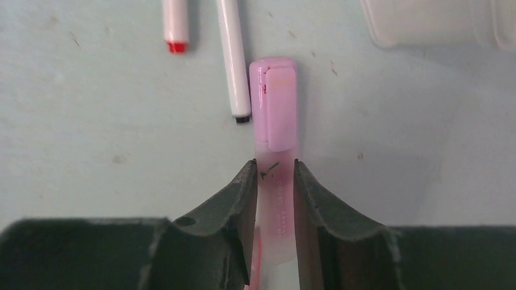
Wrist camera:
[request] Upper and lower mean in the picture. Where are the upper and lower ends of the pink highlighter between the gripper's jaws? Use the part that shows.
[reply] x=274, y=57 and x=277, y=264
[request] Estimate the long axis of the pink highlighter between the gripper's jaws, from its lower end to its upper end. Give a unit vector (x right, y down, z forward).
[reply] x=-0.04, y=-0.94, z=-0.35
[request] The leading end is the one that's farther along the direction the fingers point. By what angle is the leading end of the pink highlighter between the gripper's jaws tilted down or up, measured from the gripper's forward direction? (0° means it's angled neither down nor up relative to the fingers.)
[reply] 57° up
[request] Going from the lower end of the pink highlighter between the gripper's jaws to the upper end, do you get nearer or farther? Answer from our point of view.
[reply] Nearer
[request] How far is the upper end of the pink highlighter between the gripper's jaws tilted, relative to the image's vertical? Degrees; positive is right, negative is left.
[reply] -1
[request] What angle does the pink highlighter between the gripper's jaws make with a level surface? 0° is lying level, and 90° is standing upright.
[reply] 0°
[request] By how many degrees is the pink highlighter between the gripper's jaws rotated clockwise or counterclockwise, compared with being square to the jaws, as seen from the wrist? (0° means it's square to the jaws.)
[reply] 1° counterclockwise
